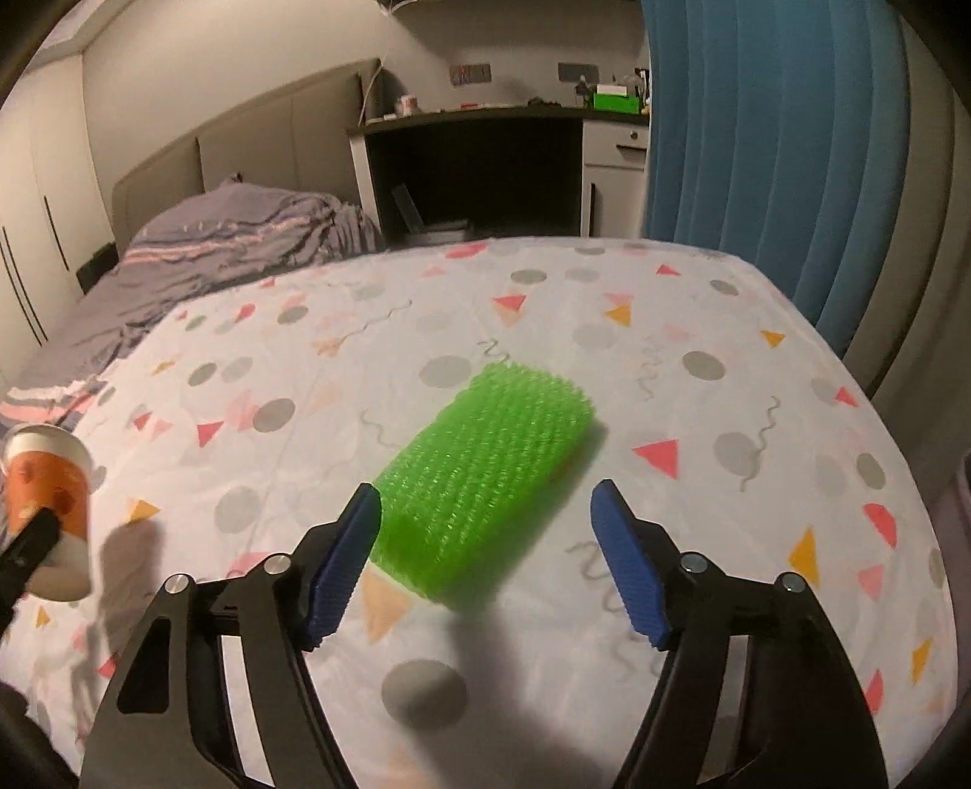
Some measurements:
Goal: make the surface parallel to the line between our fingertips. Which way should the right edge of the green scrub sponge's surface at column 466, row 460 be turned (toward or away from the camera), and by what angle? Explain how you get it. Normal (right, down, forward): x=-0.05, y=-0.74, z=-0.67
Line between the fingertips: x=1.00, y=0.00, z=0.01
Result: Turn it away from the camera by 3 deg
